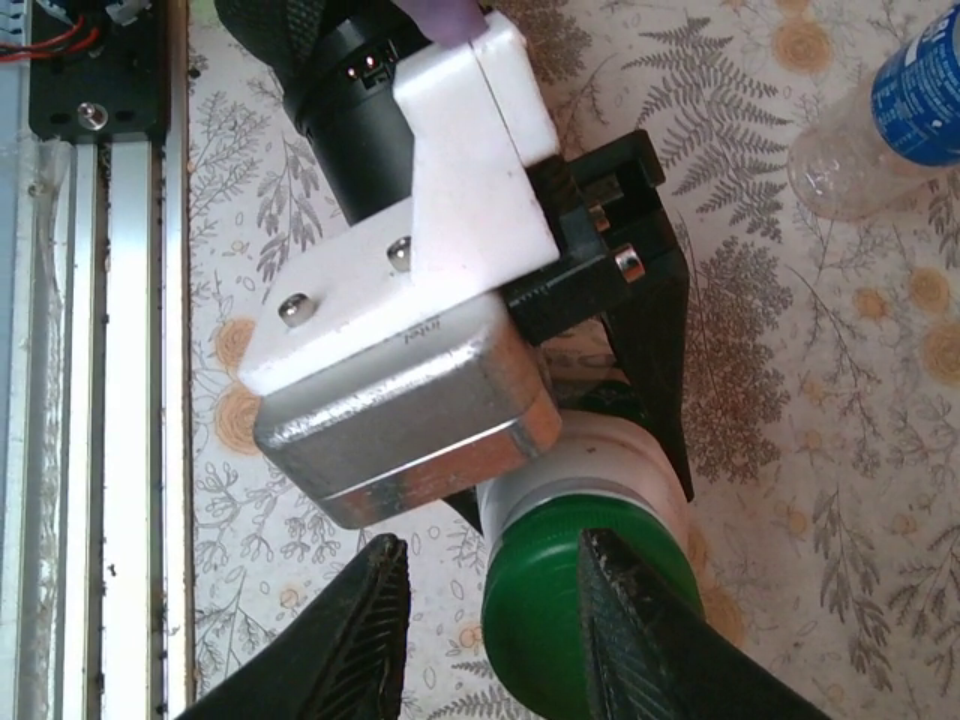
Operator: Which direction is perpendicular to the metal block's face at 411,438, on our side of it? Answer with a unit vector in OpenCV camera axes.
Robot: [0.11, 0.56, -0.82]
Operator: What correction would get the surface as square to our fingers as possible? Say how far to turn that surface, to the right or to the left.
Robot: turn it 7° to the left
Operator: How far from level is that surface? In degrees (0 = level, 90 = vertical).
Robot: 45°
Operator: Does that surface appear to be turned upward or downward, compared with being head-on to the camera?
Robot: downward
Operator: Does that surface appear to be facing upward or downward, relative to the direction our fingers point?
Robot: downward
